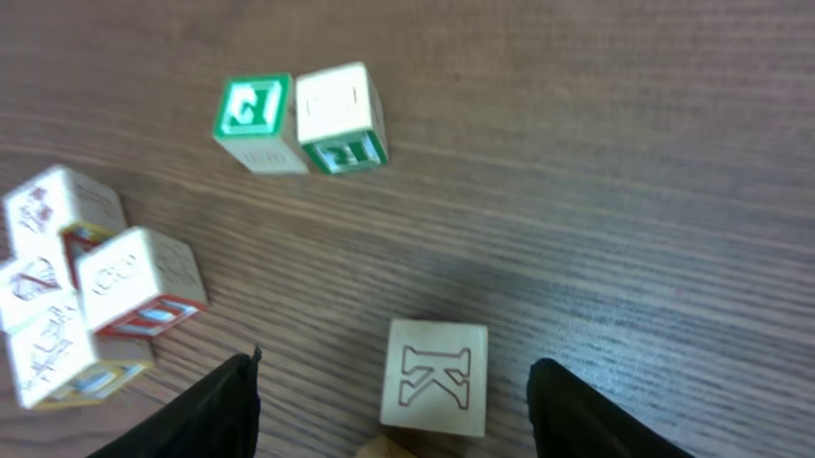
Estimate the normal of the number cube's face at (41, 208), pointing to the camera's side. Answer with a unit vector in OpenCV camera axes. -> [-0.19, -0.32, -0.93]
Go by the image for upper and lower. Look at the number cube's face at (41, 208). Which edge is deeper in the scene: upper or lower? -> upper
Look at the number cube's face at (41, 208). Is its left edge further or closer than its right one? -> further
